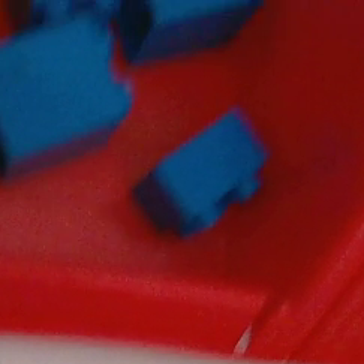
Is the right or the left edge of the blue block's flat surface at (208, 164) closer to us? Left
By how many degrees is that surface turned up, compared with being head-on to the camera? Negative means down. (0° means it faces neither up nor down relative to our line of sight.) 16
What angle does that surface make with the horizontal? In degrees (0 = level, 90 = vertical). 2°
